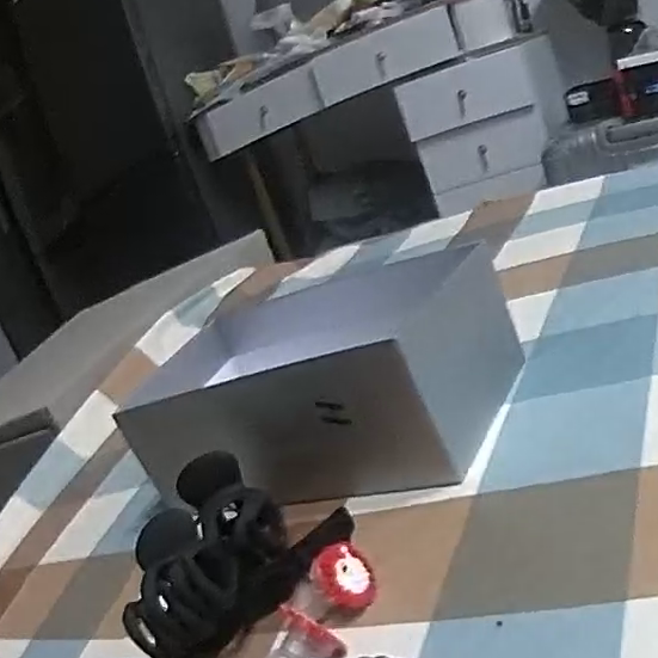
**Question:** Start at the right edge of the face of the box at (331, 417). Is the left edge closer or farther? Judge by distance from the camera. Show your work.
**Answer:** Normal (right, down, forward): [-0.48, 0.46, -0.75]
Result: Farther

